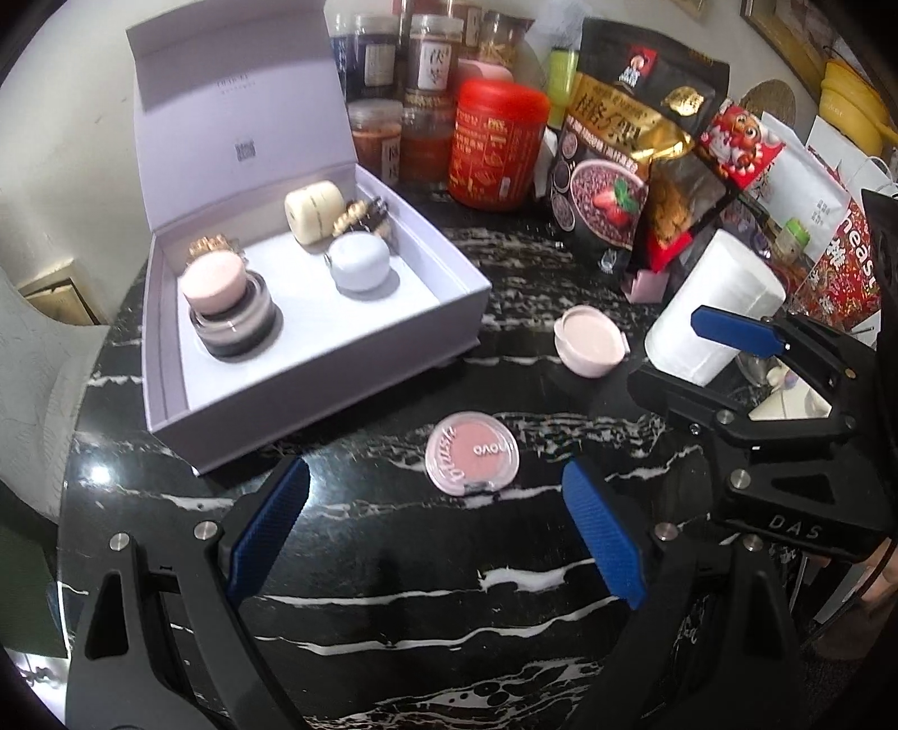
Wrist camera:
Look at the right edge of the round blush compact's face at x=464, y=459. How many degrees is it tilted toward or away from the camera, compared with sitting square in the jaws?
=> 5 degrees away from the camera
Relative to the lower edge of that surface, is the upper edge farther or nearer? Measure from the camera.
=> farther
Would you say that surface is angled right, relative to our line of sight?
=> yep
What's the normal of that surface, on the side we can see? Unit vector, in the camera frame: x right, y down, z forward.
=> x=0.14, y=-0.54, z=-0.83
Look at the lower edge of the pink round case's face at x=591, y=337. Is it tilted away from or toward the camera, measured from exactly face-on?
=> toward the camera
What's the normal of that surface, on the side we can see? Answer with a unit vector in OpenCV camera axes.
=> x=0.02, y=-0.54, z=-0.84
